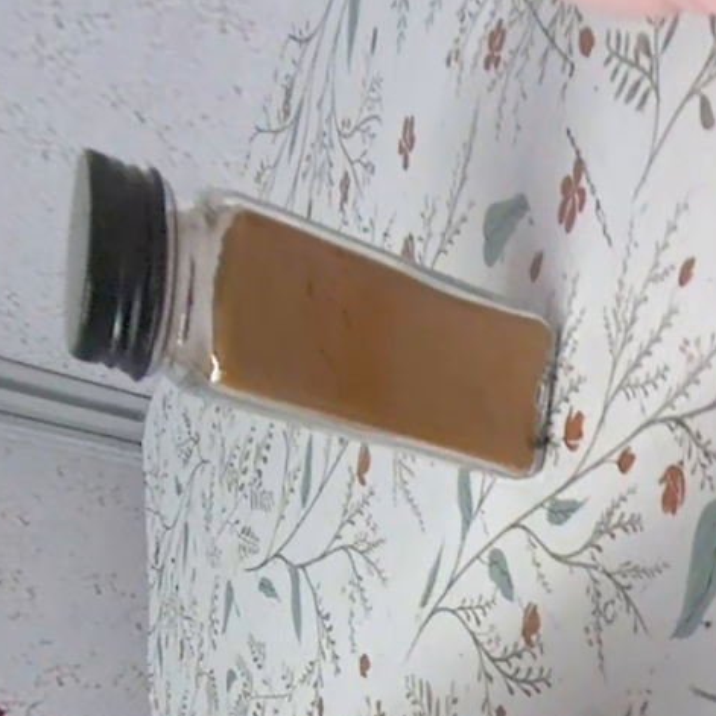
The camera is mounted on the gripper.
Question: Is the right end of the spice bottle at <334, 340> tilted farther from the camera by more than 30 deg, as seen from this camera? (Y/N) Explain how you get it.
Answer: Ends: right <551, 410>; left <66, 253>
Axis, left to right (right, down, forward): x=0.95, y=0.20, z=0.26
Result: N

